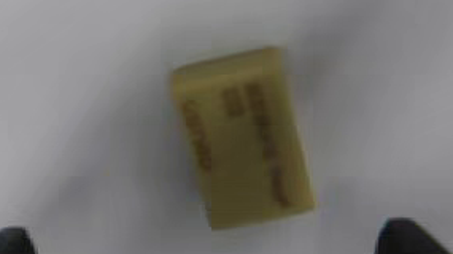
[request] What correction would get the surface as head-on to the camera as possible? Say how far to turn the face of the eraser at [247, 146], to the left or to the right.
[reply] turn it to the left by 3 degrees
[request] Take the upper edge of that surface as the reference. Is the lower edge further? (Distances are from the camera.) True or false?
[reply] true
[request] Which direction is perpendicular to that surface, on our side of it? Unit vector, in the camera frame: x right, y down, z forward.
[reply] [0.02, 0.42, -0.91]
